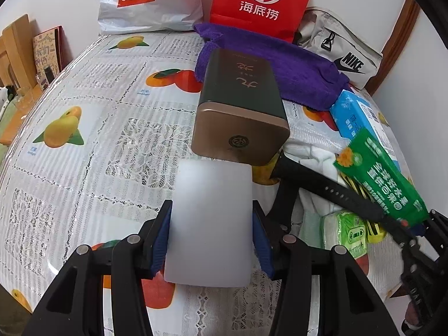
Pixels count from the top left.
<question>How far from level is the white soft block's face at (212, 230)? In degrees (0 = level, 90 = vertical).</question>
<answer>9°</answer>
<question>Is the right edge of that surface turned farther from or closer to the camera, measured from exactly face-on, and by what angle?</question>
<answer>7° farther</answer>
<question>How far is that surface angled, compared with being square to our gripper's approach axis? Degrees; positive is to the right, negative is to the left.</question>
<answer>7</answer>
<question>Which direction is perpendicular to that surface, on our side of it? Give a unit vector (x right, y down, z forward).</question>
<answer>x=0.18, y=-0.34, z=-0.92</answer>
